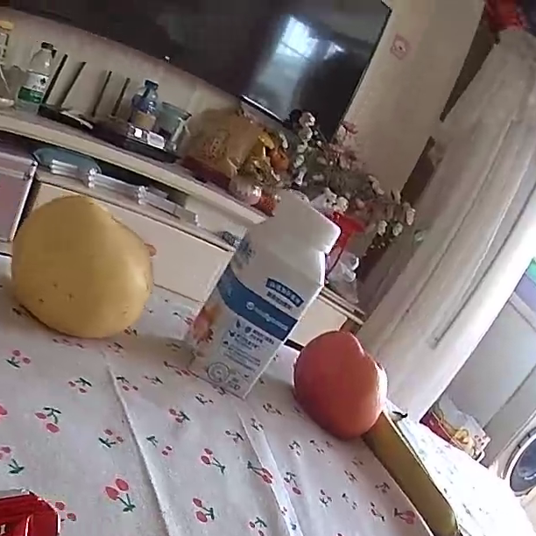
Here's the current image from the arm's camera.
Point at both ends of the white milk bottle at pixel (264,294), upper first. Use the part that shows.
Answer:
(313,204) and (210,383)
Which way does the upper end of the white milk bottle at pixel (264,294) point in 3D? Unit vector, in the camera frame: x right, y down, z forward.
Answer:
x=0.52, y=-0.85, z=-0.08
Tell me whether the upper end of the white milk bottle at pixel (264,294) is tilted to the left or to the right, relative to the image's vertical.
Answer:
right
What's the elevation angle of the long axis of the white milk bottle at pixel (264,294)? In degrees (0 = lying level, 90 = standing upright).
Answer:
85 deg
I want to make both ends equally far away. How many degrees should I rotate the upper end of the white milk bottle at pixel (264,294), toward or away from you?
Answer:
turn it 7 deg away from me
